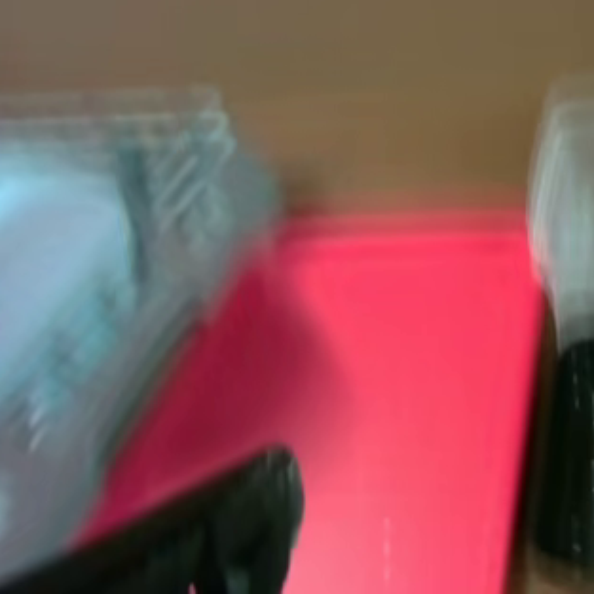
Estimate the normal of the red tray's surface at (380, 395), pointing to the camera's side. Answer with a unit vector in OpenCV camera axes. [-0.44, -0.61, -0.66]
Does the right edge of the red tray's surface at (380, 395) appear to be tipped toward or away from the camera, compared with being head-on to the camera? Toward the camera
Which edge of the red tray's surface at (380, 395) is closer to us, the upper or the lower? The lower edge
